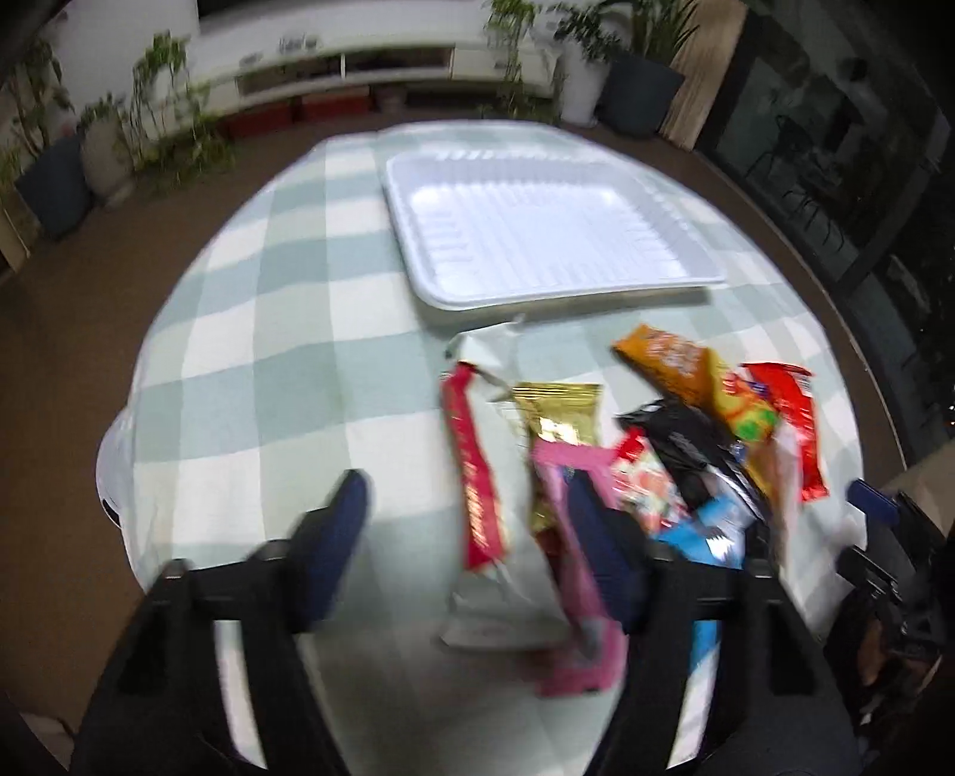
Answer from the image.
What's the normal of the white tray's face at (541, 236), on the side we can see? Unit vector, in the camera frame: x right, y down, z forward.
(0.13, -0.49, -0.86)

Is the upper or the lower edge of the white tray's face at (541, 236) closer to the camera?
Lower.

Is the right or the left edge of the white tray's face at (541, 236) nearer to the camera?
Left.

